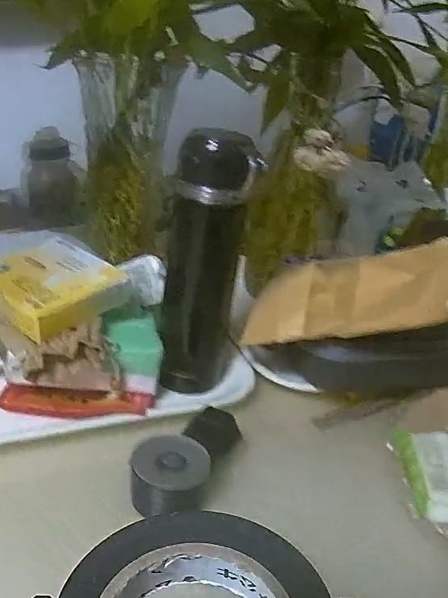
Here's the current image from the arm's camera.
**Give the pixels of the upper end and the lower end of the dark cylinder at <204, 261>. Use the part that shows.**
<222, 130> and <186, 393>

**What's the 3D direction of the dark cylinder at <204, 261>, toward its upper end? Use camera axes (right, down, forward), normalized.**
[0.14, -0.87, -0.47]

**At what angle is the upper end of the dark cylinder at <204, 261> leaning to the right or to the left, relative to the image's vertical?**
Right by 8 degrees

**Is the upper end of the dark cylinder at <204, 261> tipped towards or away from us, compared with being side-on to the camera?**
Towards

